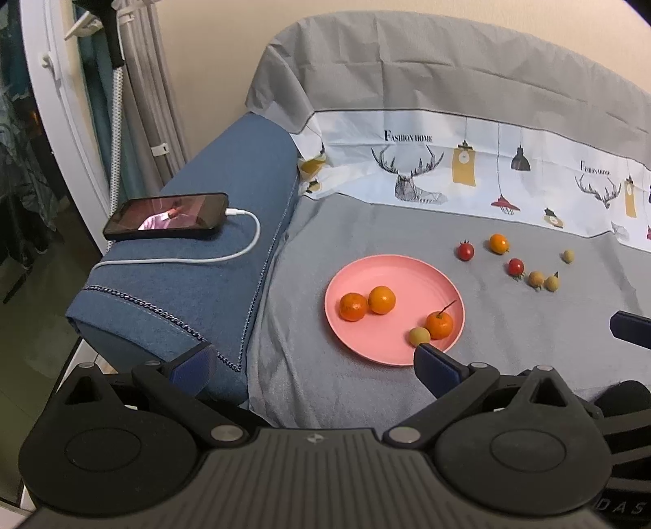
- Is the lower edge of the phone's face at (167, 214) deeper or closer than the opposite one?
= Closer.
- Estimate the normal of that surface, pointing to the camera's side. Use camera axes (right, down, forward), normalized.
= [0.07, -0.70, -0.71]
